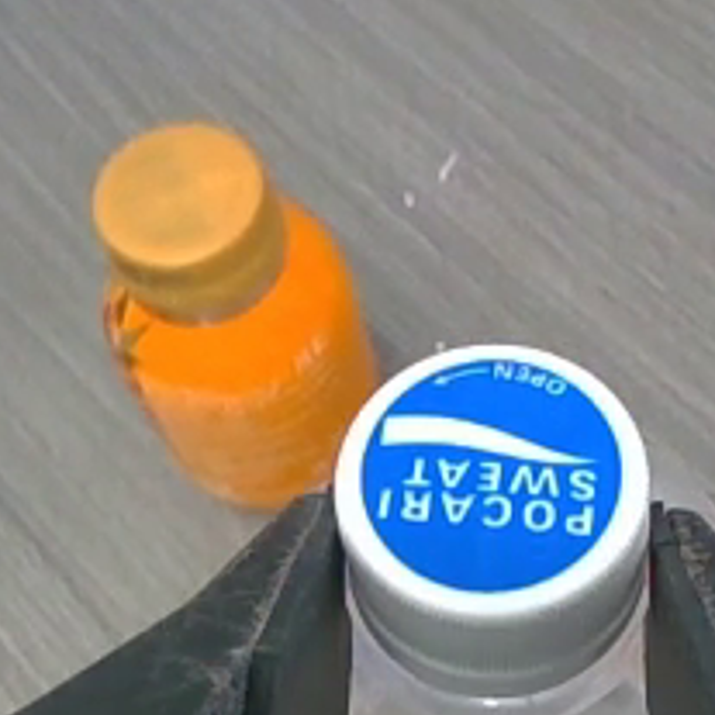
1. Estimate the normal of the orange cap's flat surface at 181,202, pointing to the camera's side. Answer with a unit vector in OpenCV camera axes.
(-0.15, -0.43, -0.89)
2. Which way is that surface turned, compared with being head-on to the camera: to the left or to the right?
to the left
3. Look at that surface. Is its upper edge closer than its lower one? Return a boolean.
false
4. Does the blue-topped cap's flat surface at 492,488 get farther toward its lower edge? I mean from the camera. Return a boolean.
false
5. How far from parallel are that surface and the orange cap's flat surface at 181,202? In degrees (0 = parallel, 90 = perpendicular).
6°
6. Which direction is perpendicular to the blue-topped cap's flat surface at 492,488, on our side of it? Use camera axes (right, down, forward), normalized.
(-0.12, -0.52, -0.84)
